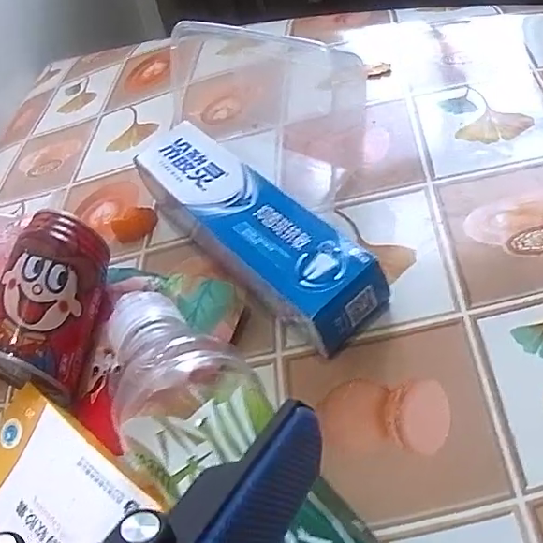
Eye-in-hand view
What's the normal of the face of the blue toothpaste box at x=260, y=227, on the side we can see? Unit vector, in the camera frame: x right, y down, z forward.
x=-0.31, y=-0.61, z=-0.73
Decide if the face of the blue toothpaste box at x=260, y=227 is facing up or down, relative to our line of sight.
Up
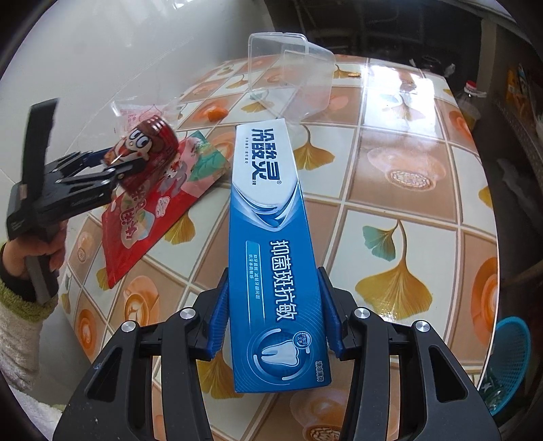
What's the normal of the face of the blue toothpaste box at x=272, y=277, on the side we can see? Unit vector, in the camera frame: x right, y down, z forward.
x=-0.09, y=-0.53, z=-0.84
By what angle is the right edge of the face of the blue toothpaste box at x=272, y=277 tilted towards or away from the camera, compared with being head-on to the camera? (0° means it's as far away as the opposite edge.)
Towards by 6°
